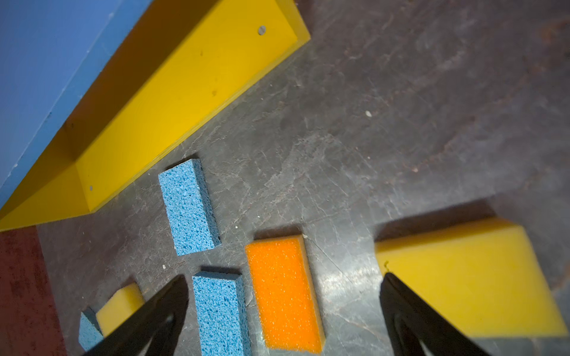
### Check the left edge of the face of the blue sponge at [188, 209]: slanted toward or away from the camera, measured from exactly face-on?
Away from the camera

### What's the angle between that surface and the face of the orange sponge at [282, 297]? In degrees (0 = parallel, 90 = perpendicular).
1°

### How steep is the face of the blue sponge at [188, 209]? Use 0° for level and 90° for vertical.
0°

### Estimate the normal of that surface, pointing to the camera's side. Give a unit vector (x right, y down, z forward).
x=-0.39, y=0.08, z=-0.92

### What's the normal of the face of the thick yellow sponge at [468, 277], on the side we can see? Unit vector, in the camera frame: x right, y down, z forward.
x=-0.39, y=0.07, z=-0.92

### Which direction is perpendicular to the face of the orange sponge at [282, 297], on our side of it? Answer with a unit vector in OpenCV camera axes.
x=-0.39, y=0.07, z=-0.92

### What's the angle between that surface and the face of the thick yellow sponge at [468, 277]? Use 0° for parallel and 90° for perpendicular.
0°

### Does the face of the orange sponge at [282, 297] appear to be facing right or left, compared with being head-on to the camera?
Left

